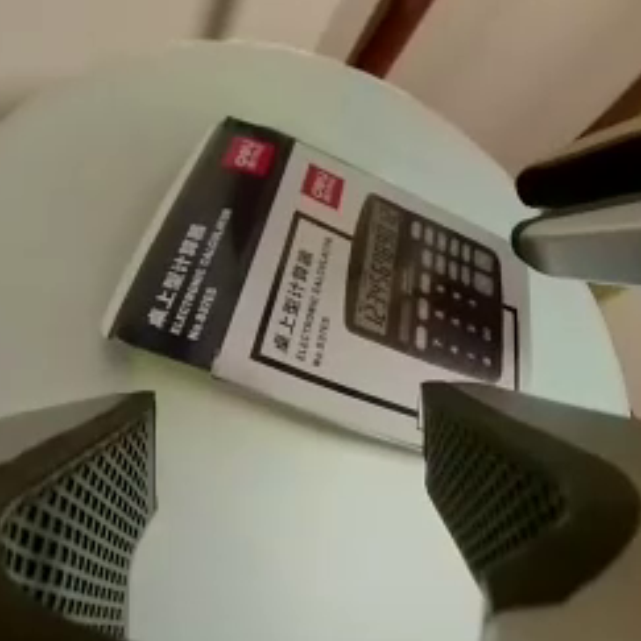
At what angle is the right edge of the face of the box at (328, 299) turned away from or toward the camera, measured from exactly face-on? Away by 24 degrees.
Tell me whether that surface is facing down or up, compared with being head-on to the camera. Up.
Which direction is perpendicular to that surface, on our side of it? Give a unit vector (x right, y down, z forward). [0.36, -0.29, -0.89]
